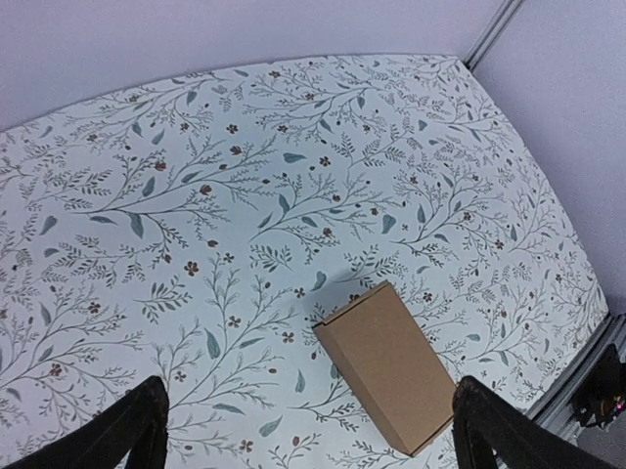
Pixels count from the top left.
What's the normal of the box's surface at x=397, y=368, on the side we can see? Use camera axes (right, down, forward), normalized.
[0.21, -0.38, -0.90]
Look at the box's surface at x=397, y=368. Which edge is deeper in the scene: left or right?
Right.
